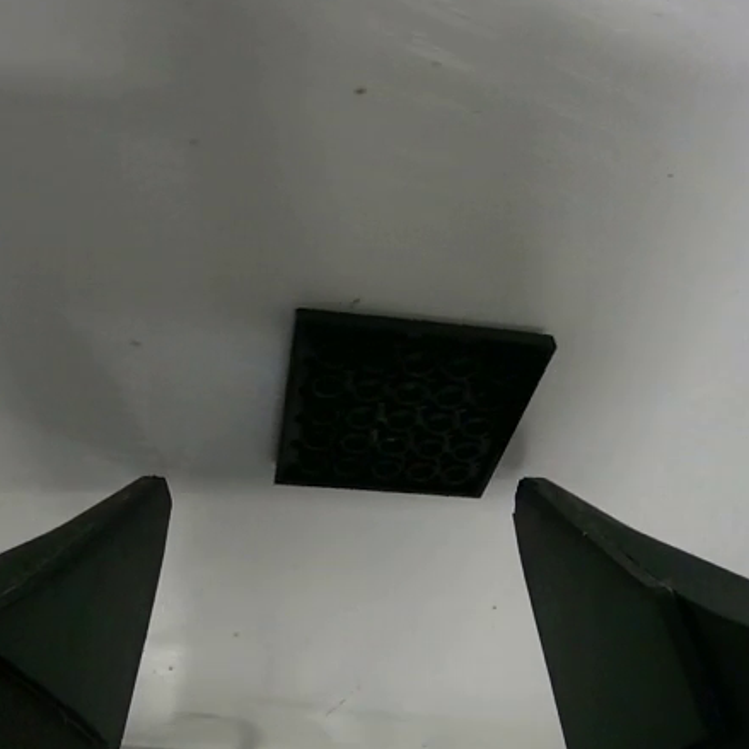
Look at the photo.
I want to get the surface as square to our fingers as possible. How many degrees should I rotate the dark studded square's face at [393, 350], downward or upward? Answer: turn it downward by 4°
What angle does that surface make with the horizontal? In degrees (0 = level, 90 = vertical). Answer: 1°
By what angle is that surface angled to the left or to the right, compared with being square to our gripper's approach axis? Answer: to the right by 1°
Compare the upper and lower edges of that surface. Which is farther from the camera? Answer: the lower edge
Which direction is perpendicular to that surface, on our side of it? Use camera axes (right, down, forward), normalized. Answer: (0.05, 0.69, -0.73)
